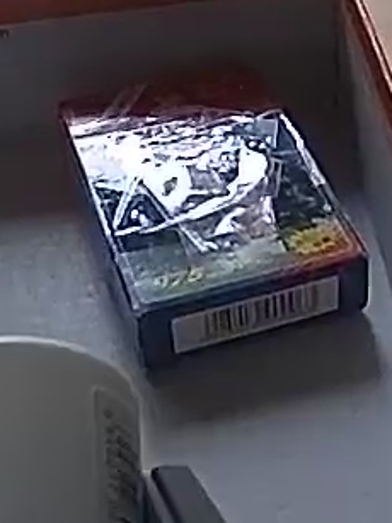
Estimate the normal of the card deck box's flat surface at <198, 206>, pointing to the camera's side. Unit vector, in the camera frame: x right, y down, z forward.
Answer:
(-0.05, -0.72, -0.69)
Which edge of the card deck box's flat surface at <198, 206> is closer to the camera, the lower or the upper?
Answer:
the lower edge
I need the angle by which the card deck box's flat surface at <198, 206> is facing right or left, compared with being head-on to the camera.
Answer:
left by 4°
